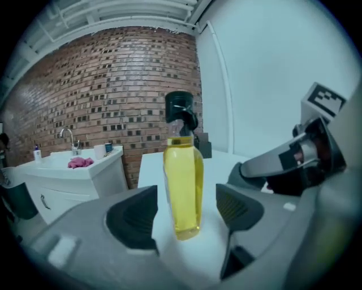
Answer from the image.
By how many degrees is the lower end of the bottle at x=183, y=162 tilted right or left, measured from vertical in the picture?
Right by 2 degrees
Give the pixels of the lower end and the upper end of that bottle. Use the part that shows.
x=186, y=239 and x=180, y=91
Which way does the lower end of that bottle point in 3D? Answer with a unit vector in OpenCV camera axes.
(0.03, 1.00, -0.02)
